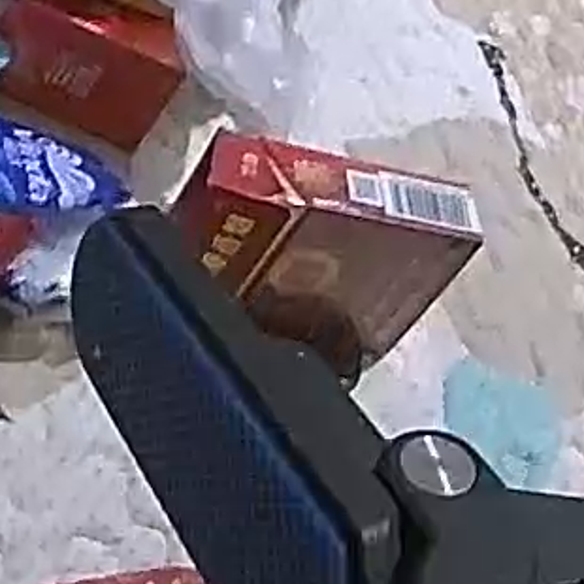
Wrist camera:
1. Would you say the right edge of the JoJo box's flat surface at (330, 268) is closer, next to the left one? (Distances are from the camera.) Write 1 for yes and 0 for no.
0
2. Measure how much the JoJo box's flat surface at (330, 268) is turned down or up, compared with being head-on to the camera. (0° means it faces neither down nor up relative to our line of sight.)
53° down
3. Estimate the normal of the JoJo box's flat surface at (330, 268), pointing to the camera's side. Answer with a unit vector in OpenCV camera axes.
x=0.13, y=0.80, z=-0.58
